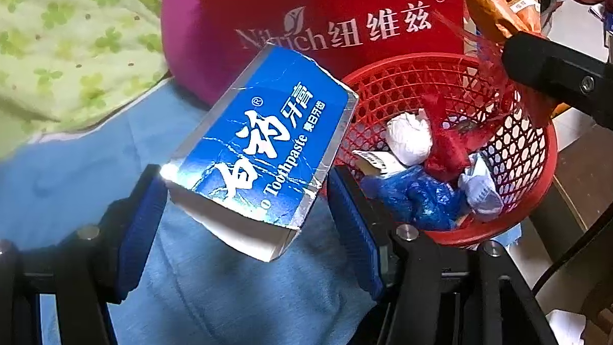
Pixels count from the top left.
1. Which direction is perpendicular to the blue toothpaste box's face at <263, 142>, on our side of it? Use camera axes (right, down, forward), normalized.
x=0.33, y=-0.38, z=-0.87
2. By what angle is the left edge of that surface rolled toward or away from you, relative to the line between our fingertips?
toward by 8°
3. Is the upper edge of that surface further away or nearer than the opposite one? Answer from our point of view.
further away
